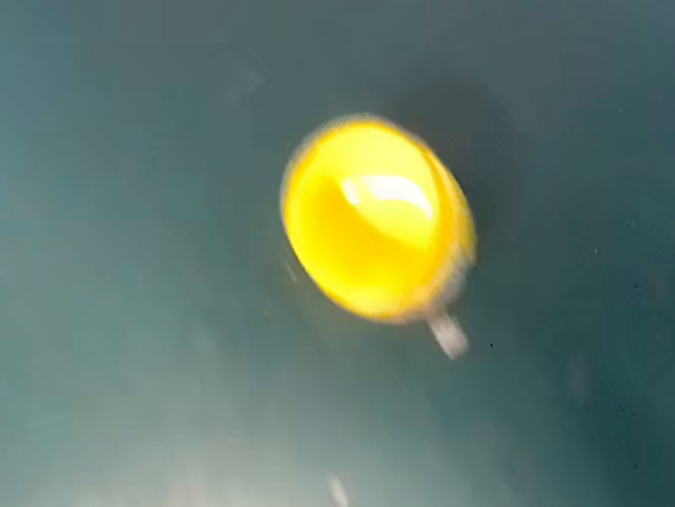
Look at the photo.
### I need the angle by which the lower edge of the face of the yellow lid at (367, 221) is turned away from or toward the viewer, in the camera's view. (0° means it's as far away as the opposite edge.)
0 deg

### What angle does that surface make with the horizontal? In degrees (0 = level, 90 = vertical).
12 deg

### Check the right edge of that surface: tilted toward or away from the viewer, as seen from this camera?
toward

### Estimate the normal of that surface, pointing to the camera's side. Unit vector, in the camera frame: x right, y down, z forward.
x=-0.20, y=0.03, z=-0.98

